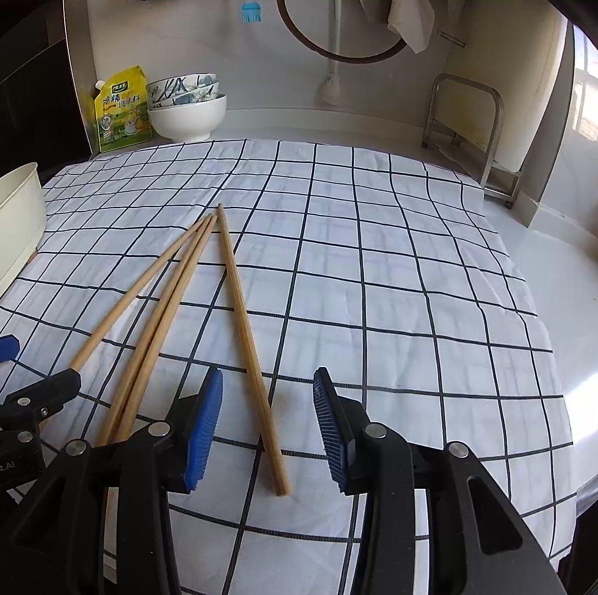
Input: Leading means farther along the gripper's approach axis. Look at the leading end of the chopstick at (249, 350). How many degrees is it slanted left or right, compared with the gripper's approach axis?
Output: left by 16 degrees
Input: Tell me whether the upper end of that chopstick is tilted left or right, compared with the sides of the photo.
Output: left
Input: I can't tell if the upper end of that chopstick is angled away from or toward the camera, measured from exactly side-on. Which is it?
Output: away
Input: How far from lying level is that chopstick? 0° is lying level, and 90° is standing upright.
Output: 0 degrees
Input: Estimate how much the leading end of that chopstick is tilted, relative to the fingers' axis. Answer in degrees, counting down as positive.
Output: -36
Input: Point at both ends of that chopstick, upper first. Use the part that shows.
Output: (218, 204) and (284, 495)
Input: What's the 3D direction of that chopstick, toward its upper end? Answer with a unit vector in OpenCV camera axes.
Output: [-0.29, -0.73, 0.62]
